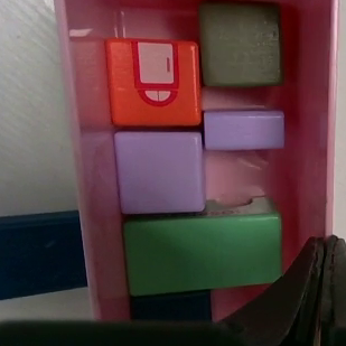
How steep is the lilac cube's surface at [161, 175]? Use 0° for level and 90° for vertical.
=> 6 degrees.
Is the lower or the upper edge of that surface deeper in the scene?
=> Lower.
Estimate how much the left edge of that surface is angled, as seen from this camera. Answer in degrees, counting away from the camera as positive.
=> -1
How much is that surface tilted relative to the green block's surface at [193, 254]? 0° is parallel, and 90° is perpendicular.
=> 2 degrees.
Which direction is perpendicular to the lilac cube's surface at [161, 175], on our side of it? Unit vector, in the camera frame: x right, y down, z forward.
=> [0.05, 0.18, -0.98]
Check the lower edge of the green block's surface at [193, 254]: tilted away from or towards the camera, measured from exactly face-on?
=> Away.
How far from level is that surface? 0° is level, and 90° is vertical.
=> 7 degrees.
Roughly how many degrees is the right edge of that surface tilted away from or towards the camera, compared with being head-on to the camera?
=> 5 degrees away.
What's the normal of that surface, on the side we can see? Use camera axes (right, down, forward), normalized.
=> [0.03, 0.16, -0.99]
